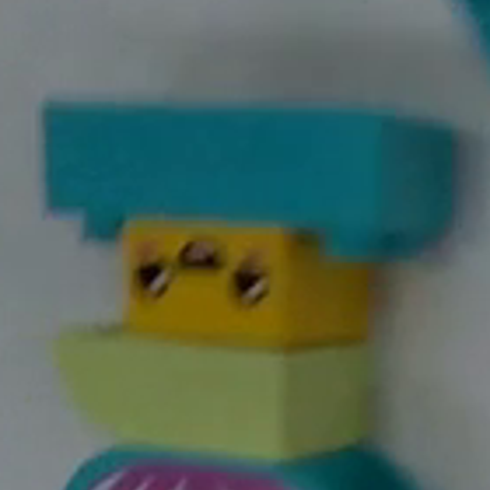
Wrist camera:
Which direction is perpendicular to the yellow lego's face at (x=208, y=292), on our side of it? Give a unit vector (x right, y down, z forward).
(-0.51, -0.02, -0.86)
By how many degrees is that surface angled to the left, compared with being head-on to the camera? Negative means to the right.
32
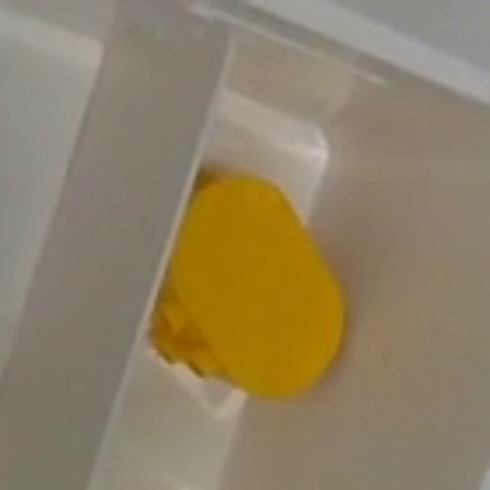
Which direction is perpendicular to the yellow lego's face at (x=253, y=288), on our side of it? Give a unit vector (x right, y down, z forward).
(0.47, 0.16, -0.87)
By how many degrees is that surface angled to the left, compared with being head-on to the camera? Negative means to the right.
-29
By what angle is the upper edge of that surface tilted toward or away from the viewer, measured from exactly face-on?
13 deg toward.
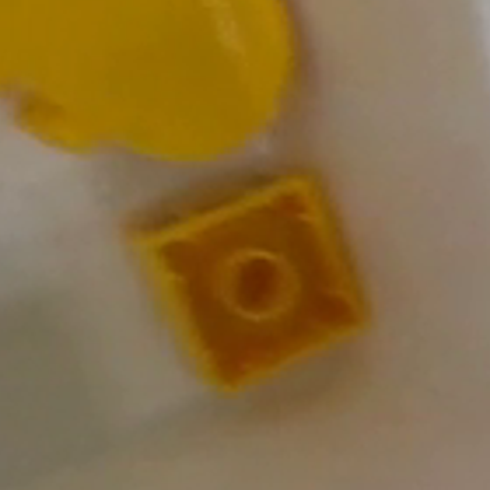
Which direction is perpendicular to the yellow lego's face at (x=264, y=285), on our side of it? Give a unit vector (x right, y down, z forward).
(0.27, 0.16, -0.95)
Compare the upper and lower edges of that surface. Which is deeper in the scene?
Lower.
